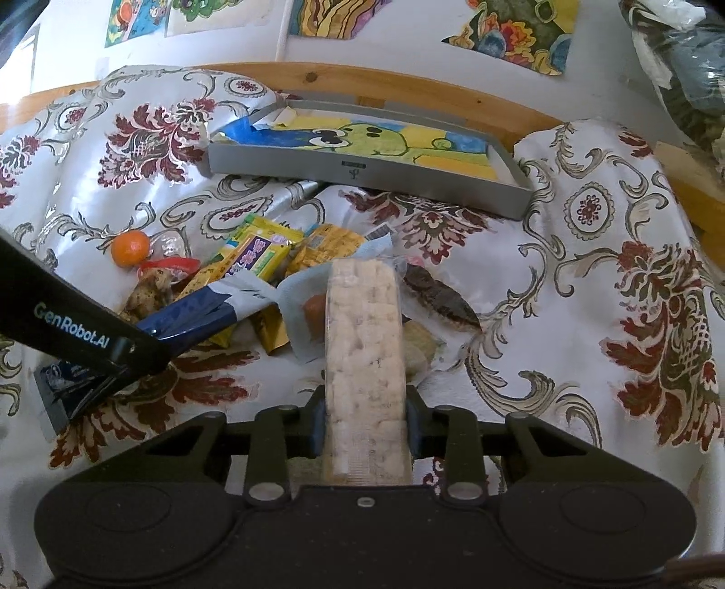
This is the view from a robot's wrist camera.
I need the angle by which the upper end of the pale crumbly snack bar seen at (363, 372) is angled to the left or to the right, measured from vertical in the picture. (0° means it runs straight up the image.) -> Left by 3°.
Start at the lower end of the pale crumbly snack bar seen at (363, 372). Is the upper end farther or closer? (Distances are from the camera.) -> Farther.
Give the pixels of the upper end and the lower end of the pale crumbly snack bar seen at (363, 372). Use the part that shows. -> (358, 258) and (369, 486)
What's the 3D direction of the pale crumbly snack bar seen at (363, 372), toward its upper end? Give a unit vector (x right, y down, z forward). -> x=-0.04, y=-0.80, z=0.59
